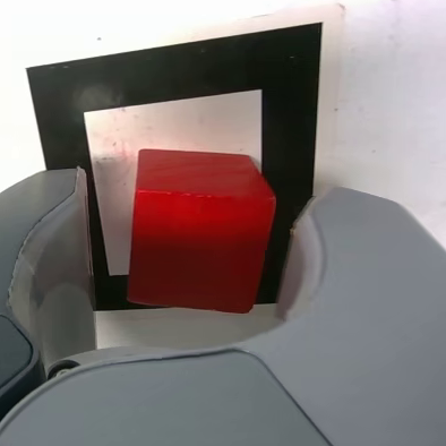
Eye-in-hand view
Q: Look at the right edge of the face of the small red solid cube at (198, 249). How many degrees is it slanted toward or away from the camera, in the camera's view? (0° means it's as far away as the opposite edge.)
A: 2 degrees away.
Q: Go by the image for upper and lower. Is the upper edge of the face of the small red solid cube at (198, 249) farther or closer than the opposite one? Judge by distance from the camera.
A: Closer.
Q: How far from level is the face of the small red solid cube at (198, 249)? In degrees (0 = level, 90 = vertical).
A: 4 degrees.
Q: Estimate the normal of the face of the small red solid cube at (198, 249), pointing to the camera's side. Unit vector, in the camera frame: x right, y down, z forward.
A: (0.08, 0.40, -0.91)
